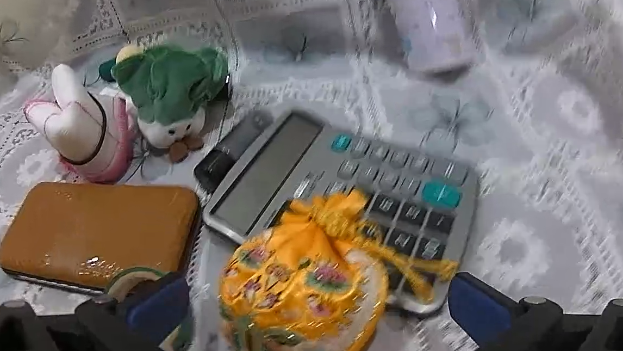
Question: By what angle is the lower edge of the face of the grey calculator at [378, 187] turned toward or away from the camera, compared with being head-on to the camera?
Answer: Toward by 42°.

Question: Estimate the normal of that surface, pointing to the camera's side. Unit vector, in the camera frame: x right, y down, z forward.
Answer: (-0.06, -0.69, -0.72)

